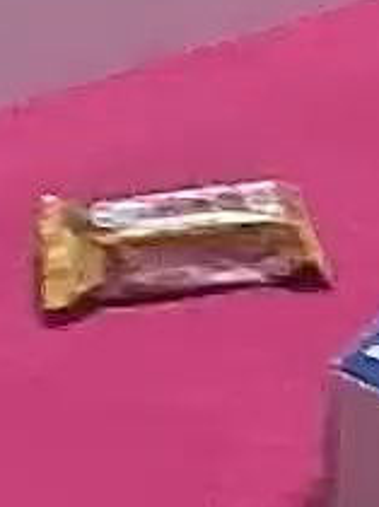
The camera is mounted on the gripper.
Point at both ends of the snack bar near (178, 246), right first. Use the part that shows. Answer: (324, 227) and (31, 264)
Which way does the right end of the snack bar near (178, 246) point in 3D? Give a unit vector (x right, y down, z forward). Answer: [0.99, -0.12, 0.08]
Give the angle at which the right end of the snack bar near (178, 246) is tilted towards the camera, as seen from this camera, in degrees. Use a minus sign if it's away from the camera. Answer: -4
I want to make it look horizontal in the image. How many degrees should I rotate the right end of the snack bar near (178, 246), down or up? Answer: Turn it down by 7 degrees.
